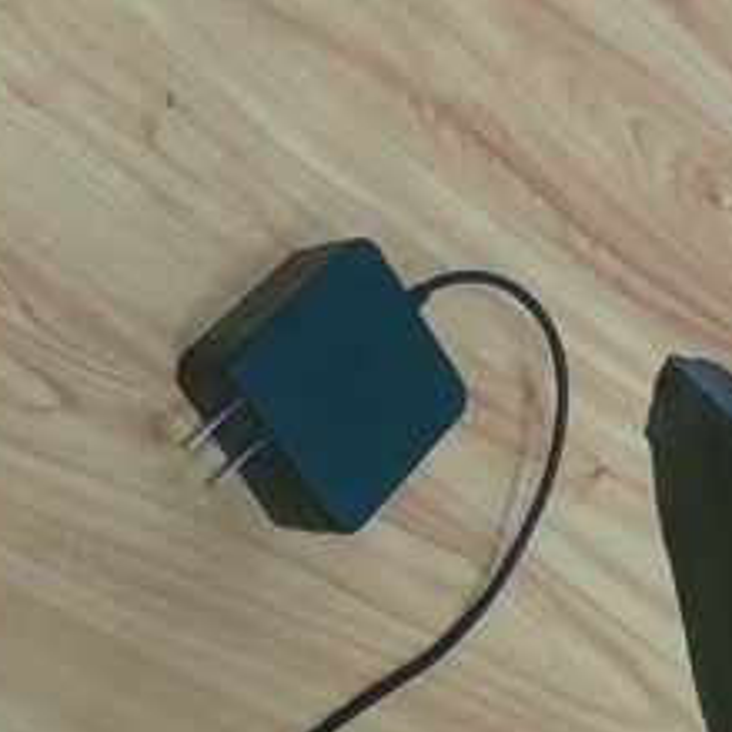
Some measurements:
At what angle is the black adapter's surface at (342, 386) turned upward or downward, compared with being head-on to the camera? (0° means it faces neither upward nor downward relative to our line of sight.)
Up by 3 degrees.

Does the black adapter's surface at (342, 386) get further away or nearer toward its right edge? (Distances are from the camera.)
Further away.

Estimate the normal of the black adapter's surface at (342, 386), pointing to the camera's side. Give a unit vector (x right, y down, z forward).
[0.61, -0.05, -0.79]

